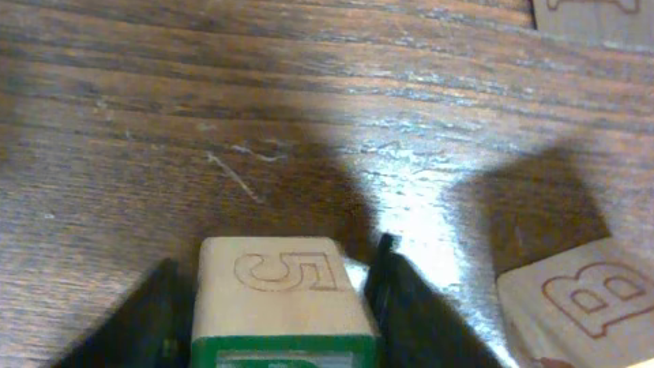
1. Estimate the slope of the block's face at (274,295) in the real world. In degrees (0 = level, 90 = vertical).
88°
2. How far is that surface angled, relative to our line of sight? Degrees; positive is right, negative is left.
1
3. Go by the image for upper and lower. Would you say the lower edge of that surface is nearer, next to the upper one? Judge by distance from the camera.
yes
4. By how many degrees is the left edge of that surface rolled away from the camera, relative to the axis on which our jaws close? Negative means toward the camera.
1
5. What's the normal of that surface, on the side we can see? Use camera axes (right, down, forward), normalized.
[0.05, -0.91, -0.41]
